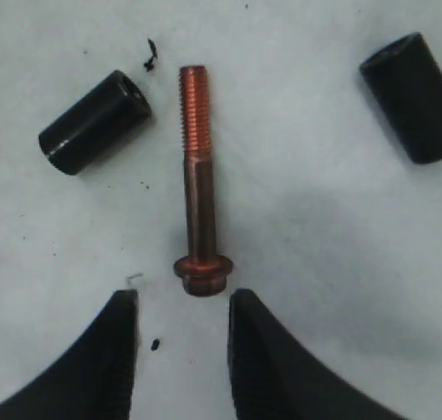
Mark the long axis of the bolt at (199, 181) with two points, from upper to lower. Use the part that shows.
(194, 65) and (206, 296)
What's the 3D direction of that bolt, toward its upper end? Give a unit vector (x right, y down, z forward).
(-0.04, -0.97, -0.23)
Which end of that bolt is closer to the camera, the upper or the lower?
Upper
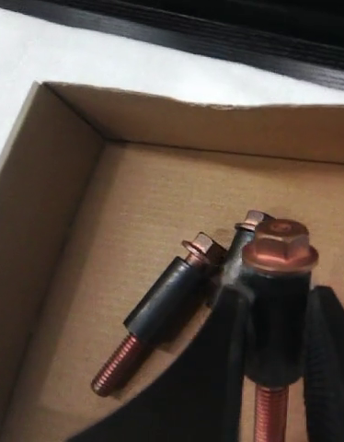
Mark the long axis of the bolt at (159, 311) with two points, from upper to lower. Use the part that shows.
(211, 239) and (98, 395)
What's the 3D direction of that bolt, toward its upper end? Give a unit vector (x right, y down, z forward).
(0.59, -0.81, 0.00)
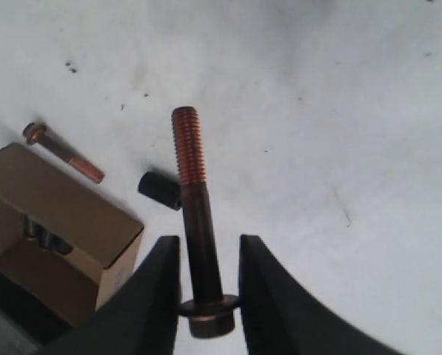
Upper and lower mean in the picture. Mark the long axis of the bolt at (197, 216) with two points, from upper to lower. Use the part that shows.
(183, 107) and (213, 337)
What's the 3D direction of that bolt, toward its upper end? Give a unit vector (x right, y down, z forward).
(-0.14, -0.98, 0.17)
